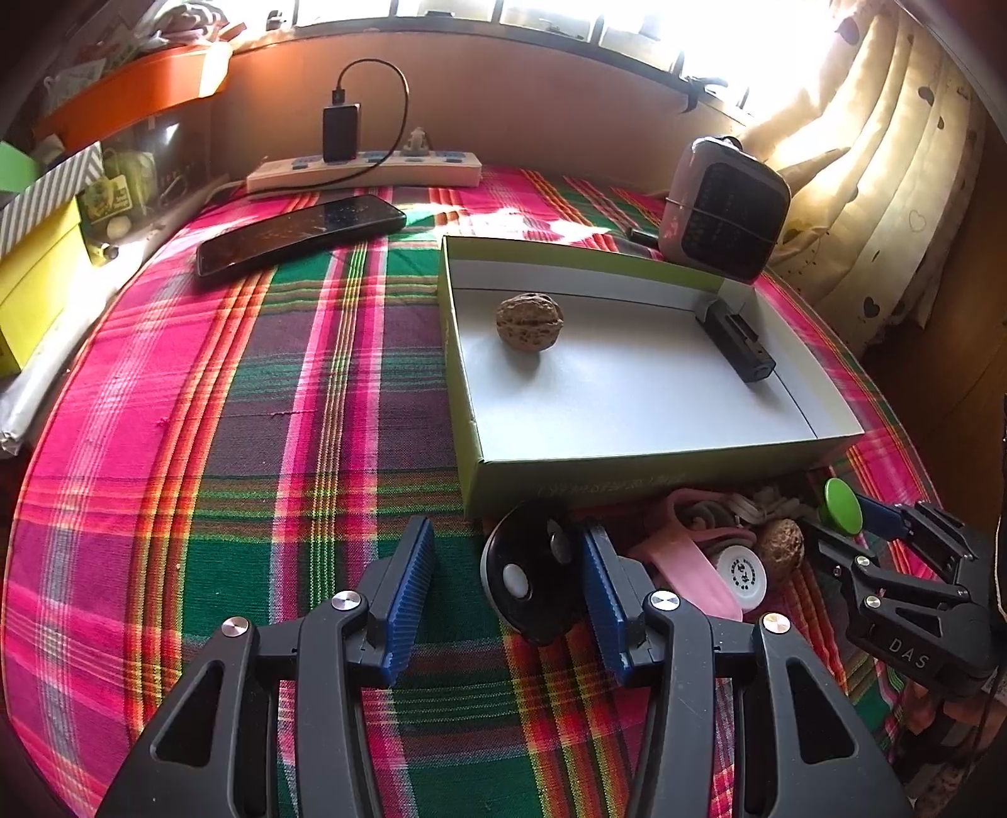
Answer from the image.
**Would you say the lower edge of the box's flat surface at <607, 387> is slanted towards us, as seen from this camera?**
Yes.

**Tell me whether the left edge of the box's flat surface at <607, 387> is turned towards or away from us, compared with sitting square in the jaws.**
Towards us.

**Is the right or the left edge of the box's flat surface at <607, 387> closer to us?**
The left edge.

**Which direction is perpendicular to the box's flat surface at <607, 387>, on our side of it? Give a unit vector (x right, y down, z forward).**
x=0.18, y=-0.64, z=-0.75

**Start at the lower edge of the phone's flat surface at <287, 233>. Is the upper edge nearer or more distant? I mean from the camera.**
More distant.

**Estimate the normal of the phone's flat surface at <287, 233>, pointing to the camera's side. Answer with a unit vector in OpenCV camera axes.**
x=0.17, y=-0.64, z=-0.75

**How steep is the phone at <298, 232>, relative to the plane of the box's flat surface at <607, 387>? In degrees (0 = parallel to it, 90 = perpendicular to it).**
0 deg.

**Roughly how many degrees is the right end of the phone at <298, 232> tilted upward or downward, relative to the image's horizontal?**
Upward by 16 deg.

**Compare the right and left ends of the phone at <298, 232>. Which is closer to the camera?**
The left end.

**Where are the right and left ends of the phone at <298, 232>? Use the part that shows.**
<405, 208> and <195, 268>

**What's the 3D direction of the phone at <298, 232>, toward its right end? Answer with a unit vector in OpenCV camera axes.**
x=0.77, y=-0.38, z=0.51

